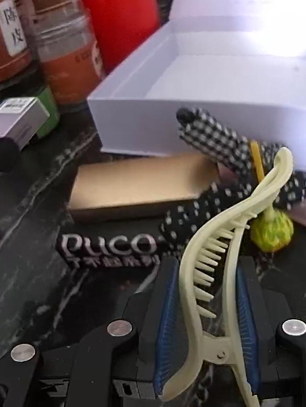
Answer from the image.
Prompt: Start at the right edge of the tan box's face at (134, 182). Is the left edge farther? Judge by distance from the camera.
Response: Yep.

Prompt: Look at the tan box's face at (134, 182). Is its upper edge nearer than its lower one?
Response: Nope.

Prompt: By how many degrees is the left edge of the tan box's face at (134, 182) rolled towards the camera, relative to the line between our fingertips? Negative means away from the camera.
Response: -5

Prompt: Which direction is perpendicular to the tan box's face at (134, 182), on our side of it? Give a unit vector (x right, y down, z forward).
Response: [-0.20, -0.66, -0.73]

